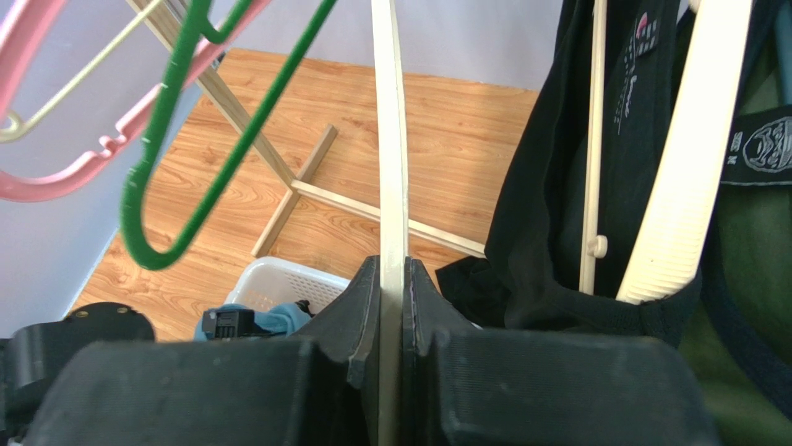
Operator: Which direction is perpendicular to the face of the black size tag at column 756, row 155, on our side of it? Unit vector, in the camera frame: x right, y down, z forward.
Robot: [-0.86, -0.32, -0.40]
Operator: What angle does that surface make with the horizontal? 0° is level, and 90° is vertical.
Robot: 52 degrees
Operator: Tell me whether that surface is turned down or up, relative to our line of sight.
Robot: up
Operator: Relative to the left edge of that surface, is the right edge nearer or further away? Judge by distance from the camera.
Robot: nearer
